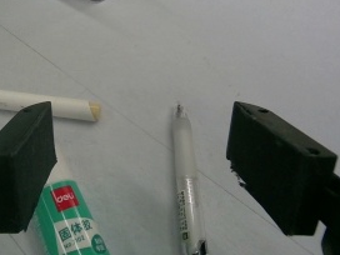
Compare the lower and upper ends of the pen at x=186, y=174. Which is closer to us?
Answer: the lower end
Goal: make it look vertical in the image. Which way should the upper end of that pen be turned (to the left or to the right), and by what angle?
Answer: turn it to the right by 6 degrees
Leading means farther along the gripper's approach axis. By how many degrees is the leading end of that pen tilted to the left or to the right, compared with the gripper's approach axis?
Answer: to the right by 5 degrees
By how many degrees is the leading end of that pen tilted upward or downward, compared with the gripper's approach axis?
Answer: upward by 31 degrees
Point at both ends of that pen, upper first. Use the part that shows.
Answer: x=178, y=104 and x=194, y=254
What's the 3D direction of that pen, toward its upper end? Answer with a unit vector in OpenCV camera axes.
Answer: (-0.05, -0.79, 0.60)
